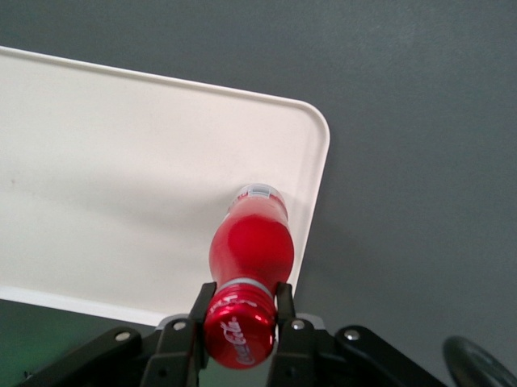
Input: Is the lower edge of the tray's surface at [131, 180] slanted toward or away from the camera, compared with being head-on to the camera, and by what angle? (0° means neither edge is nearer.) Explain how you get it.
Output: Normal (right, down, forward): [-0.03, 0.24, -0.97]
Result: Away by 13°
